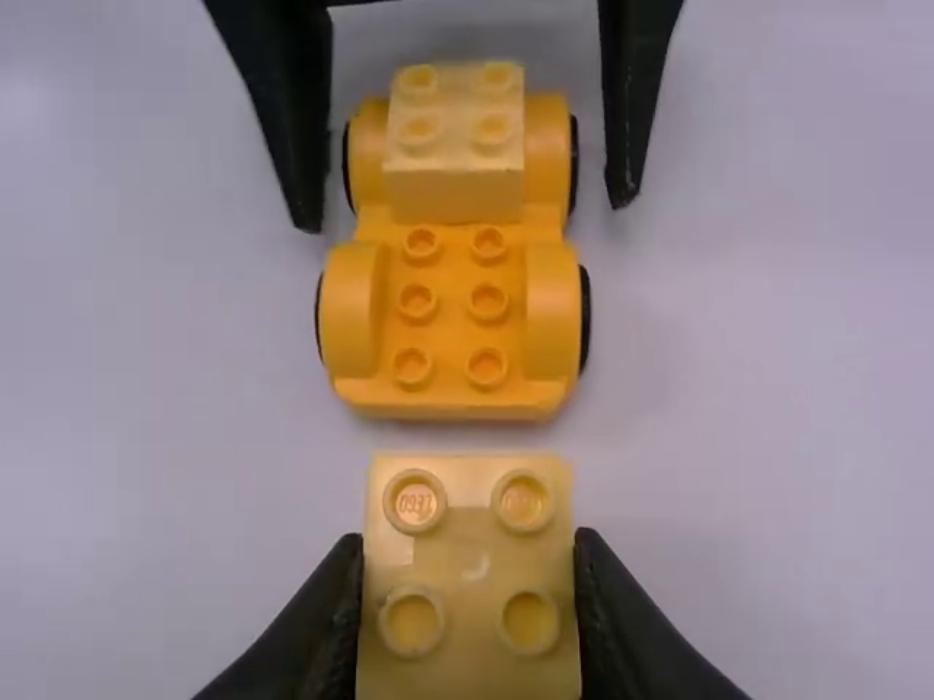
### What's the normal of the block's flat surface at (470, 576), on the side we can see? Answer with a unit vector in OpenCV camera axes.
(0.02, -0.36, -0.93)

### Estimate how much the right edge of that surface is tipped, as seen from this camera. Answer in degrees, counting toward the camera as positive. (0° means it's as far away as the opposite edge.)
-1

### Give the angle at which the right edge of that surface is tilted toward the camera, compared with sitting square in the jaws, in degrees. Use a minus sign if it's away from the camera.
-2

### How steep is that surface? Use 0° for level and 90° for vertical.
7°

